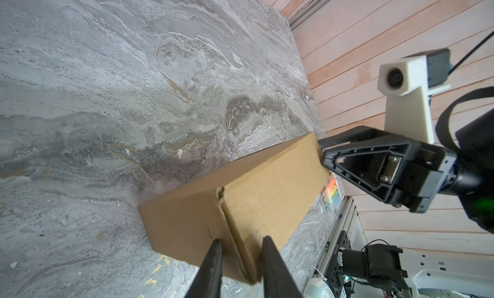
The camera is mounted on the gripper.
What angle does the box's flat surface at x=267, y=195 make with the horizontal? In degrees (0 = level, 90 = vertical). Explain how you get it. Normal (right, down, forward): x=0.73, y=-0.24, z=-0.63
Up: x=0.71, y=-0.24, z=-0.67
Result: 2 degrees
